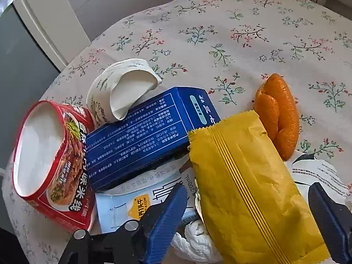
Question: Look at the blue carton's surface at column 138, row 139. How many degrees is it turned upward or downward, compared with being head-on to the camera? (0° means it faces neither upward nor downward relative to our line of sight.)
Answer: 21° up

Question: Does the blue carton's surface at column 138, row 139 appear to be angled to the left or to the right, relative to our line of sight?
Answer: left

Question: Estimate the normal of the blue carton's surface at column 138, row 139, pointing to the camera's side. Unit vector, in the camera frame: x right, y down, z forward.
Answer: x=-0.24, y=-0.37, z=-0.90

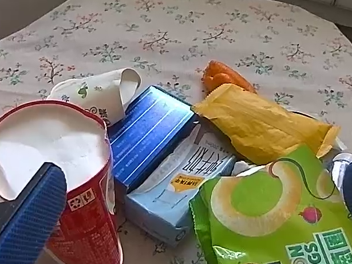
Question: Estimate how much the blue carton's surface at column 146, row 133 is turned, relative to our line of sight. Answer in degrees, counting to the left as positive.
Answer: -5

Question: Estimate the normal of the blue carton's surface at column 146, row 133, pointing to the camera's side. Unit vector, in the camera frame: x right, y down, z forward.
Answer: x=0.12, y=-0.67, z=-0.74

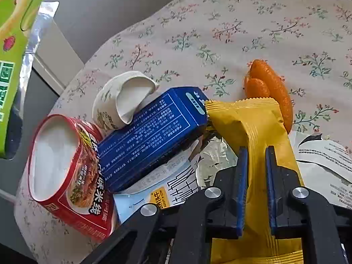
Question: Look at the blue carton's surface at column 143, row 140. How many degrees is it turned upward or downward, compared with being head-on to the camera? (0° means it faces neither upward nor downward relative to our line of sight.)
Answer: 25° up

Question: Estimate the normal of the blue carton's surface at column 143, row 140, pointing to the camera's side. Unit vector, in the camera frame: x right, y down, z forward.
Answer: x=-0.34, y=-0.40, z=-0.85

